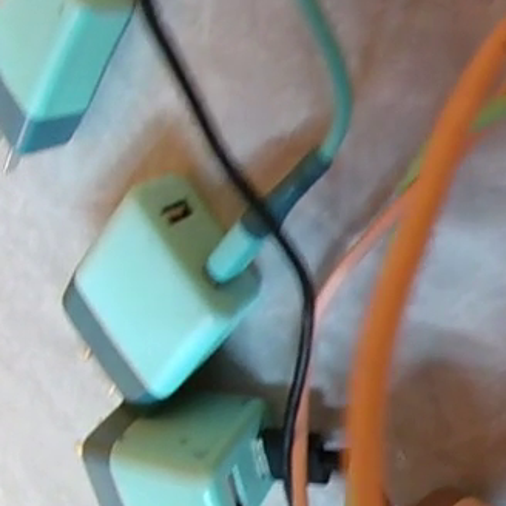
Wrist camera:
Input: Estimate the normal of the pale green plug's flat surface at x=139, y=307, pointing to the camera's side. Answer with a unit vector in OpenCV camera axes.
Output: x=-0.43, y=0.23, z=-0.87
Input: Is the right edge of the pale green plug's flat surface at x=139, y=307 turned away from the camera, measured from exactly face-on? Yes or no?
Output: No.
